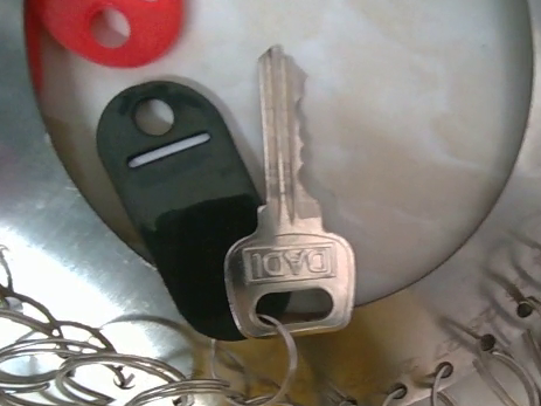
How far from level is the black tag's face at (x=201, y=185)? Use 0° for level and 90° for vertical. 9 degrees.
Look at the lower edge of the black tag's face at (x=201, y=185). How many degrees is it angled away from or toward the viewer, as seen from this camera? Toward the viewer by 6 degrees.
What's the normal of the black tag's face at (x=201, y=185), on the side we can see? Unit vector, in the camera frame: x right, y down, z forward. [-0.02, -0.07, -1.00]
